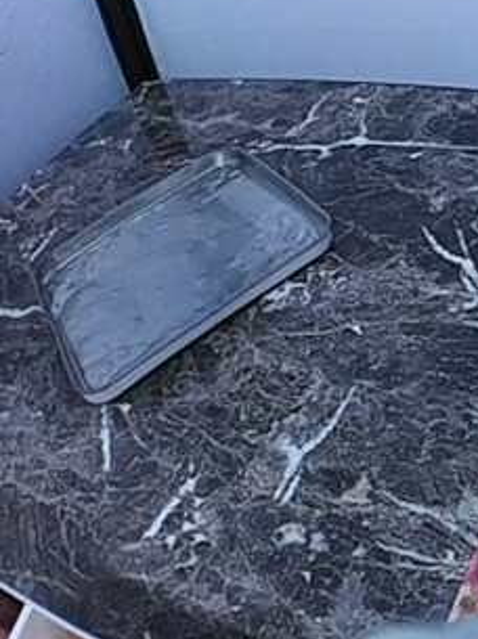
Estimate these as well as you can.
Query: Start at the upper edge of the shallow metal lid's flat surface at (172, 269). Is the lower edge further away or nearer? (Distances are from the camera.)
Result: Nearer
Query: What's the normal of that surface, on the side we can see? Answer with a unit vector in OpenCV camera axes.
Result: (-0.38, -0.70, -0.60)
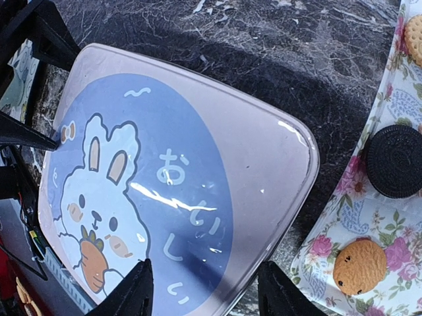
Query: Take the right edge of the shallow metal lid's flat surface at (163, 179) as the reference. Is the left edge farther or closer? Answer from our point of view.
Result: Farther
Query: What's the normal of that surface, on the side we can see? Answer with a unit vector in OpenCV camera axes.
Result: (-0.35, 0.00, -0.94)
